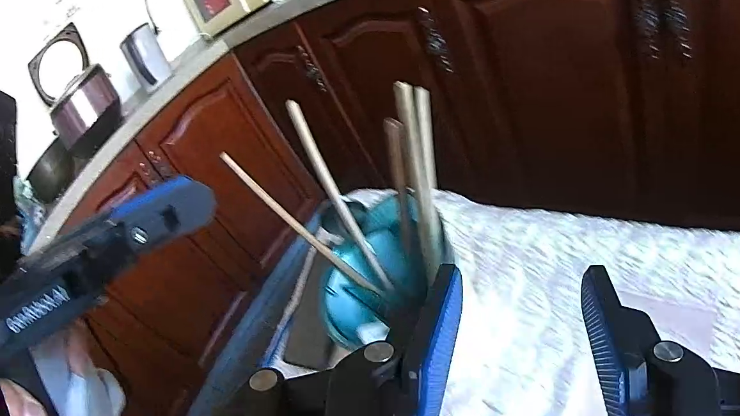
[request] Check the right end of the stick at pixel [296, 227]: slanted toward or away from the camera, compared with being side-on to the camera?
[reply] away from the camera
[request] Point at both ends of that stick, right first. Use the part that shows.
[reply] [378, 294] and [221, 153]
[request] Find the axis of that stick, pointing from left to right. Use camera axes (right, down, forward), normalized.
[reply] [0.72, 0.65, 0.25]
